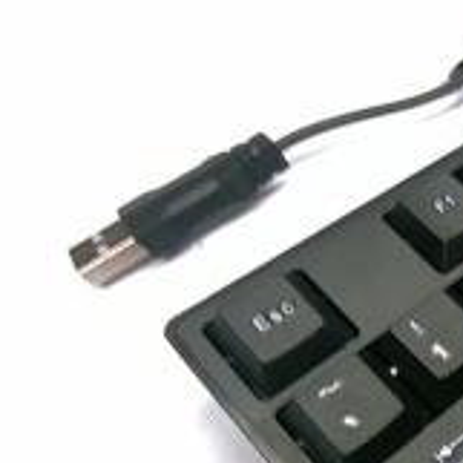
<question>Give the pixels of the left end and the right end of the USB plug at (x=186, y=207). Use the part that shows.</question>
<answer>(x=80, y=273) and (x=279, y=149)</answer>
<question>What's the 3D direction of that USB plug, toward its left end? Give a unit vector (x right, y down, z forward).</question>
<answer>(-0.79, 0.61, -0.03)</answer>
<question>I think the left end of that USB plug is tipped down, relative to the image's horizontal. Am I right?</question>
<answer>yes</answer>
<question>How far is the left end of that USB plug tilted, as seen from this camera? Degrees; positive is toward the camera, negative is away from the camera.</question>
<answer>0</answer>
